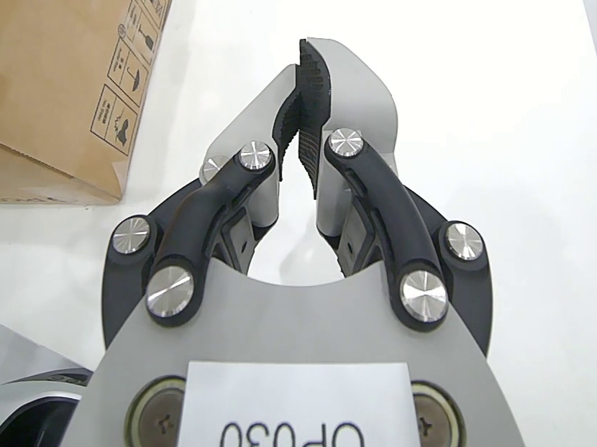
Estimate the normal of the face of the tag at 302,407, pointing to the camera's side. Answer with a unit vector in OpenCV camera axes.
[-0.01, -0.54, -0.84]
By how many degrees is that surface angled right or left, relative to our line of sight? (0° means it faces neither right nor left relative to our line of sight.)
0 degrees.
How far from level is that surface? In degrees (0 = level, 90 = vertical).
25 degrees.
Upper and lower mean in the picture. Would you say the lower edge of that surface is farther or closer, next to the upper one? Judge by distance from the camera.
Closer.
